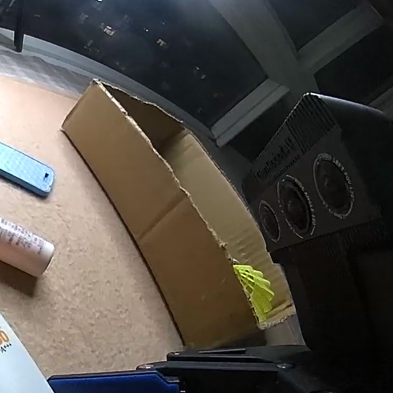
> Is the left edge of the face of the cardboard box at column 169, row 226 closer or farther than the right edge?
Farther
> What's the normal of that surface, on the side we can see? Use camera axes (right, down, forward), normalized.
x=-0.49, y=-0.08, z=-0.87
